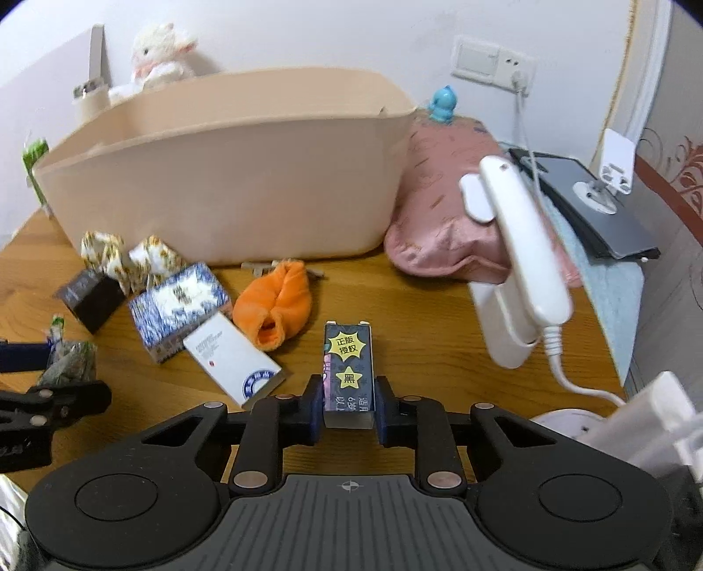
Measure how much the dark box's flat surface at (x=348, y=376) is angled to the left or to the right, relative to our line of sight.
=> 3 degrees to the left
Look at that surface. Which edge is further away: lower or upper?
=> The upper edge
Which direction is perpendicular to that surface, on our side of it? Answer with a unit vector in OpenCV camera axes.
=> (-0.03, -0.76, -0.64)
